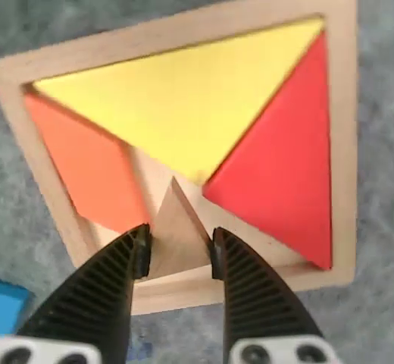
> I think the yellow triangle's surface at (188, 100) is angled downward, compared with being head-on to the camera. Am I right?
yes
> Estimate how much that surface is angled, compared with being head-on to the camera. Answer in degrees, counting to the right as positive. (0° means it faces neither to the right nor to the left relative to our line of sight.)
1
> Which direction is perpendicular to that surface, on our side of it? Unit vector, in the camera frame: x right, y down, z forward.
x=0.04, y=0.42, z=-0.91
